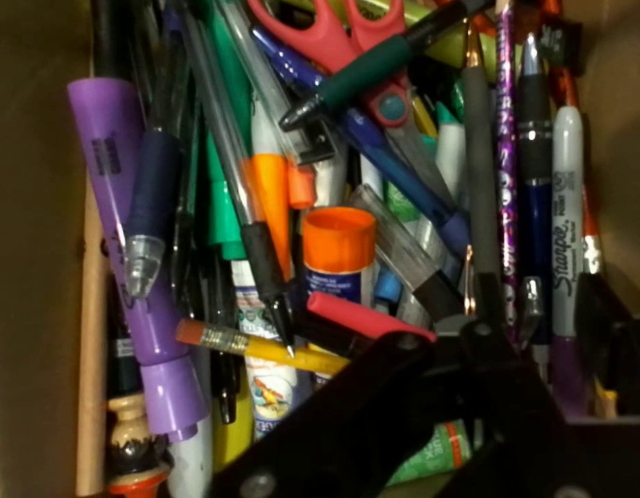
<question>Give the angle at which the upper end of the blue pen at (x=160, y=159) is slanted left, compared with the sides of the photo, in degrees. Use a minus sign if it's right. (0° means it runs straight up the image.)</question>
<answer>-10</answer>
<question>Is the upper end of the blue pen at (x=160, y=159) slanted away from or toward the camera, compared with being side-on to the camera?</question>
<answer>away</answer>
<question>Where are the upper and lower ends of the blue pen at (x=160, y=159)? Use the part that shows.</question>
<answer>(x=184, y=14) and (x=136, y=298)</answer>
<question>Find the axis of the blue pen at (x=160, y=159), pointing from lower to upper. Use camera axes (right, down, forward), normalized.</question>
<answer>x=-0.01, y=-0.88, z=0.48</answer>
